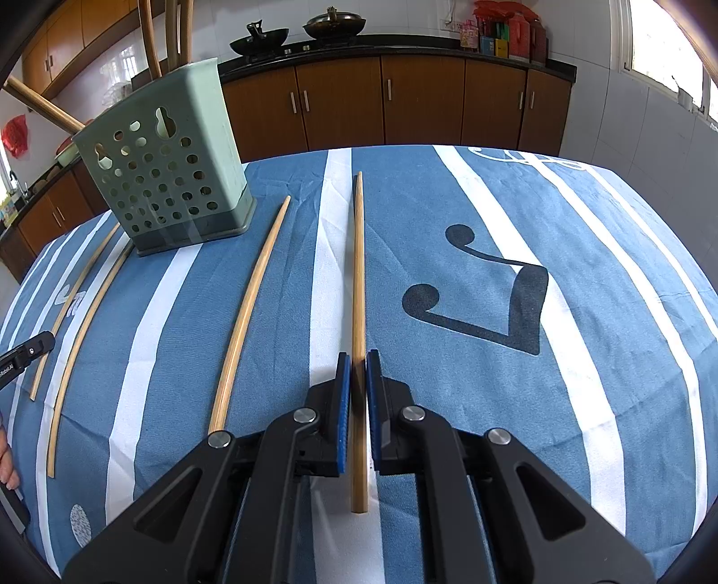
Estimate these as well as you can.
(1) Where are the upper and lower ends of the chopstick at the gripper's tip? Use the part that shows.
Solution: (x=359, y=171) and (x=358, y=513)
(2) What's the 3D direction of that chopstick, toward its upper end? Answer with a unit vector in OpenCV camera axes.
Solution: x=0.00, y=-0.77, z=0.63
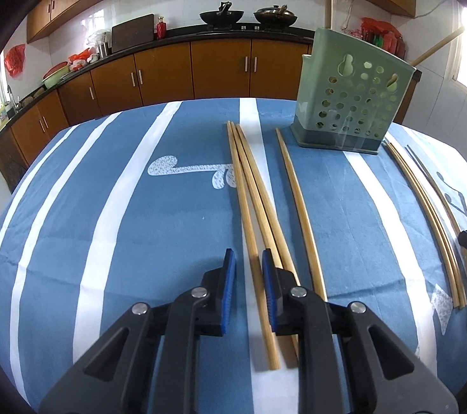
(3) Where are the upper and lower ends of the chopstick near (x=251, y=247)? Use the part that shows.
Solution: (x=228, y=122) and (x=275, y=369)
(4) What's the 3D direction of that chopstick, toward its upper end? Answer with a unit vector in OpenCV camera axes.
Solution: x=-0.11, y=-0.79, z=0.60
